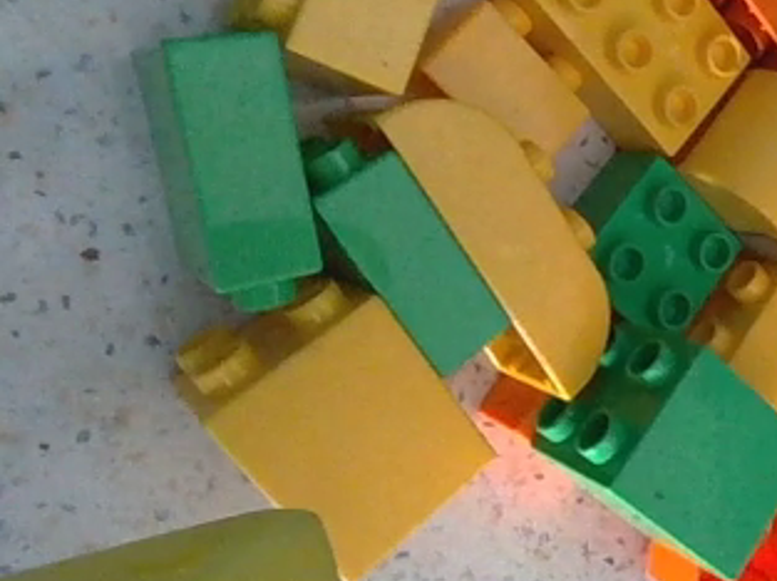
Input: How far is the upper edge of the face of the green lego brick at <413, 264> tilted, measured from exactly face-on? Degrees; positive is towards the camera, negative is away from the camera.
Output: 7
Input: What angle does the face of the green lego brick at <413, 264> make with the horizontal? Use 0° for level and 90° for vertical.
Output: 1°
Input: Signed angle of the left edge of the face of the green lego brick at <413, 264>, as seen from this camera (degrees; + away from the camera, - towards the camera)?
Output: -19
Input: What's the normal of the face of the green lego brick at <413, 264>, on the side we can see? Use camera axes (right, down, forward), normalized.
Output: [0.30, 0.14, -0.94]
